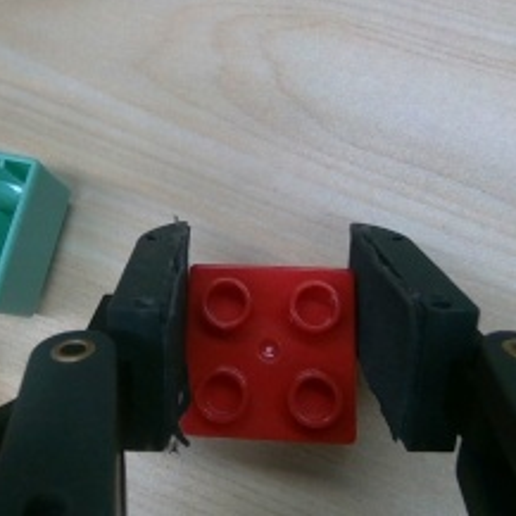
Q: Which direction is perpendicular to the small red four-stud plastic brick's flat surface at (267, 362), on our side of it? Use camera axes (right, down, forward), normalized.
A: [-0.03, -0.18, -0.98]
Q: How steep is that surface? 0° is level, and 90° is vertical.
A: 1°
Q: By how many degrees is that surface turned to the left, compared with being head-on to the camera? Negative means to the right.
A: 1
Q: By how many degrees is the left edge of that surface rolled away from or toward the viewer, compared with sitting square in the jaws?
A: Away from the viewer by 6°
